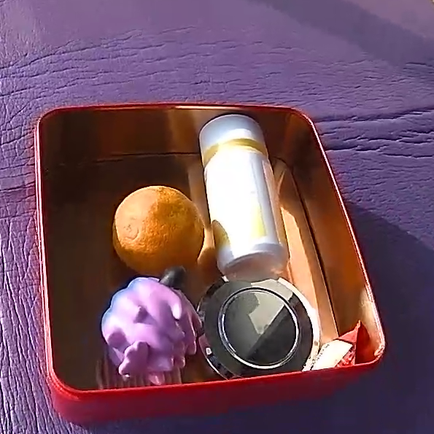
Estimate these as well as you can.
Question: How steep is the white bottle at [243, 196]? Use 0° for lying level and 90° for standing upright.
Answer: 0°

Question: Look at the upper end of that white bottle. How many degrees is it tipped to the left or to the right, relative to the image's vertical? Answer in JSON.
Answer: {"direction": "left", "degrees": 10}

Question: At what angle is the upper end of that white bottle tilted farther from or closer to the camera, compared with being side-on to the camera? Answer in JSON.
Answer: {"direction": "farther", "degrees": 35}

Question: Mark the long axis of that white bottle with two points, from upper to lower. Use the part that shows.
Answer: [227, 113] and [257, 280]

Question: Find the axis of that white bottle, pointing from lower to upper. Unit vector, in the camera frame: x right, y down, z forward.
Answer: [-0.11, -0.84, 0.54]

